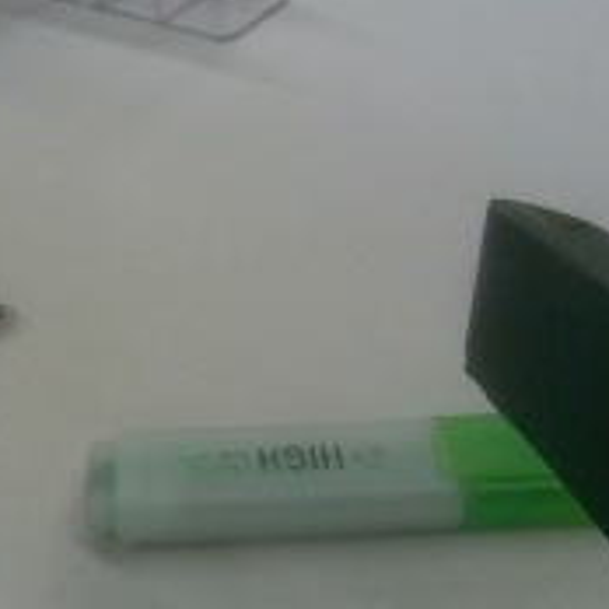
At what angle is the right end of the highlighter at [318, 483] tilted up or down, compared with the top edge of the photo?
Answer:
3 deg up.
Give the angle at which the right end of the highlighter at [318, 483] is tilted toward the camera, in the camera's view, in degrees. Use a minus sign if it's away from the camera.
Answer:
-8
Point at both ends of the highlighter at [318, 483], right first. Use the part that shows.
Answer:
[574, 470] and [89, 495]
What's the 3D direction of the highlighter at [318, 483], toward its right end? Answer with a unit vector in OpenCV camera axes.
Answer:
x=0.99, y=-0.08, z=0.13
